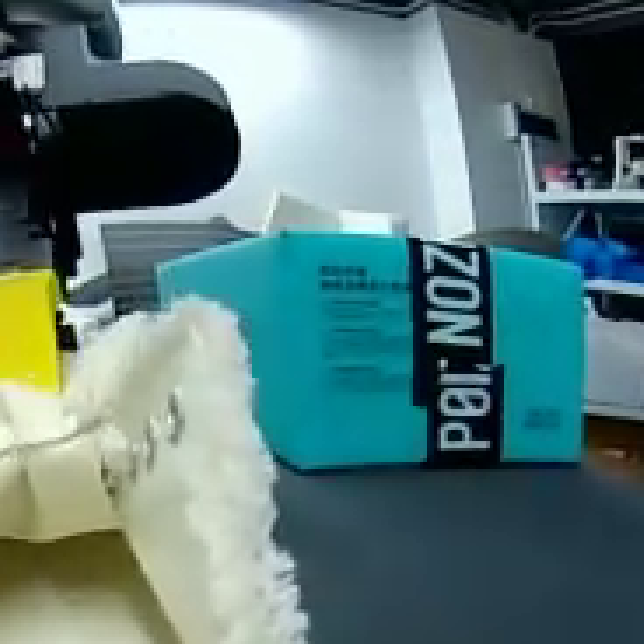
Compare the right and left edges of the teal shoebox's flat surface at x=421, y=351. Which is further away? right
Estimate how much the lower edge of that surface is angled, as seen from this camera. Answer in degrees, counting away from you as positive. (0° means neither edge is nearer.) 6
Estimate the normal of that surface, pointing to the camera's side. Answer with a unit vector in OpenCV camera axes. [0.40, 0.03, -0.92]
